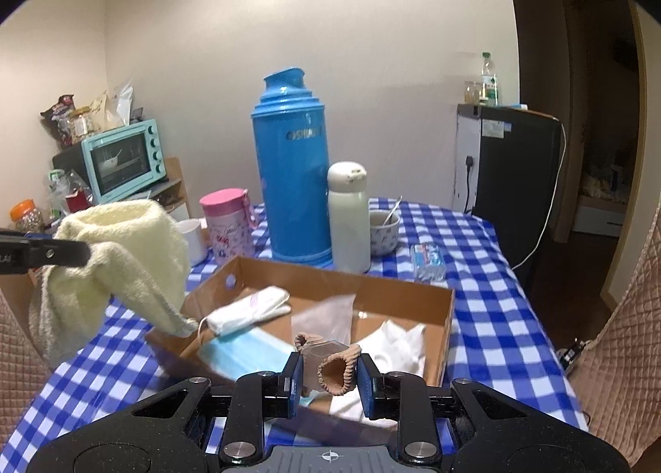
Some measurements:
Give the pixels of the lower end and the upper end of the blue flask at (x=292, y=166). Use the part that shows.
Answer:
(x=303, y=265) and (x=284, y=68)
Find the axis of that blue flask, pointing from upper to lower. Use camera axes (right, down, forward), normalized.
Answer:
[0.06, 0.92, 0.38]
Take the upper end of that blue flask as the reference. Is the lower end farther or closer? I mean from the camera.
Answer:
farther
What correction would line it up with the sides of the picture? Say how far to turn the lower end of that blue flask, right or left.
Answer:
turn it left by 6°
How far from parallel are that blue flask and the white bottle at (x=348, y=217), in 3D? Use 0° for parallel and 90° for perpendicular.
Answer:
3°
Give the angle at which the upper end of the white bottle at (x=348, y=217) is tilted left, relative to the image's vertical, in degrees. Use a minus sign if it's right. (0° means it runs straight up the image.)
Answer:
4
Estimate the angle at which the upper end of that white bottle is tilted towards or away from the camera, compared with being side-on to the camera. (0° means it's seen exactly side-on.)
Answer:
towards by 23°
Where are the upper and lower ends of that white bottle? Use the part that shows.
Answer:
(x=344, y=161) and (x=352, y=273)
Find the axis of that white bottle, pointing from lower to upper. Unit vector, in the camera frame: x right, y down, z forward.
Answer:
[-0.09, -0.90, -0.42]
